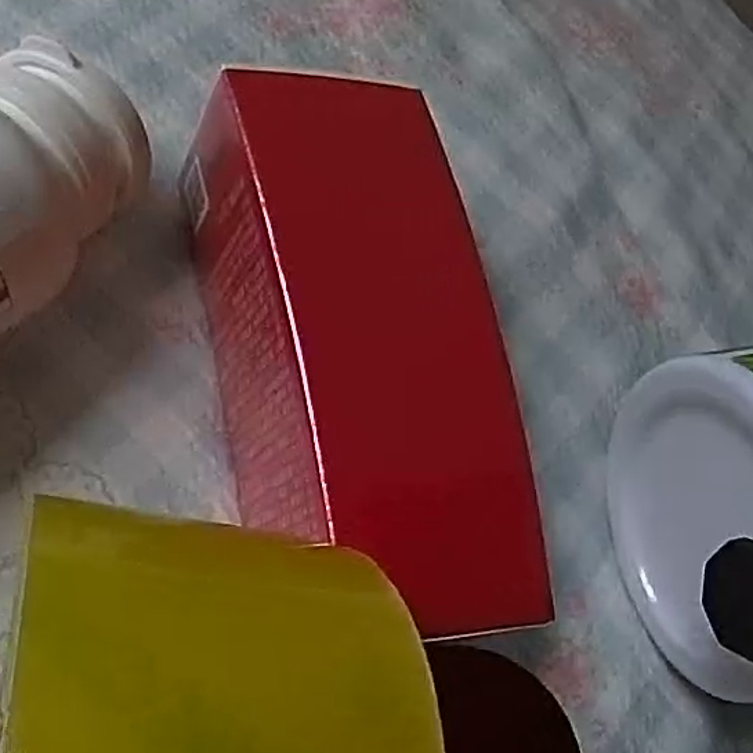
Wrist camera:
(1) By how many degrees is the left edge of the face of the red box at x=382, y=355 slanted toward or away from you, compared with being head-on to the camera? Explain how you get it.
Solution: Normal (right, down, forward): x=0.43, y=-0.34, z=-0.84
Result: toward by 28 degrees
